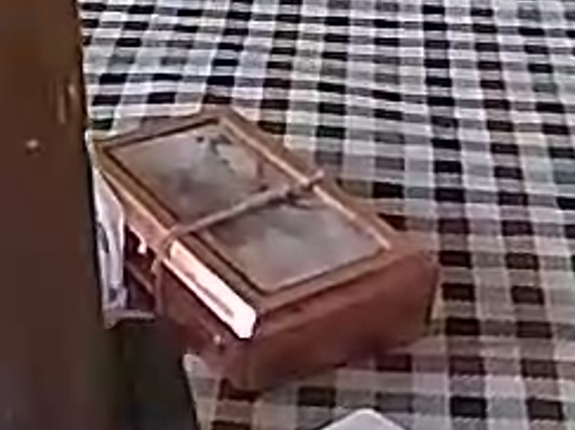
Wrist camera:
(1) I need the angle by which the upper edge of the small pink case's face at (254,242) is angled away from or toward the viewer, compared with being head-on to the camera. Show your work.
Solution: Normal (right, down, forward): x=0.04, y=-0.85, z=-0.53
Result: 57° away from the viewer
